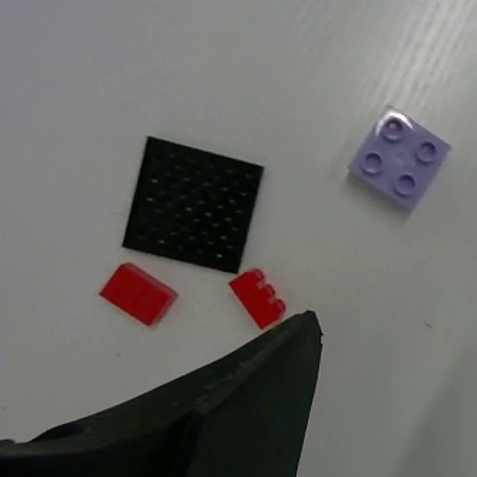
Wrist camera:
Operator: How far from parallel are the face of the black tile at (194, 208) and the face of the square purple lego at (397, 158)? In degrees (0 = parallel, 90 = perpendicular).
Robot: 3°.
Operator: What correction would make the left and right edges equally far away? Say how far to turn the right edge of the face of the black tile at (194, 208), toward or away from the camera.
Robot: Turn it 17° away from the camera.
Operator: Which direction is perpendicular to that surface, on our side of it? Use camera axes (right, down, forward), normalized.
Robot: (-0.24, 0.03, -0.97)
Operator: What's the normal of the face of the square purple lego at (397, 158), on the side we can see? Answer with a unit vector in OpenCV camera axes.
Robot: (-0.21, 0.07, -0.97)
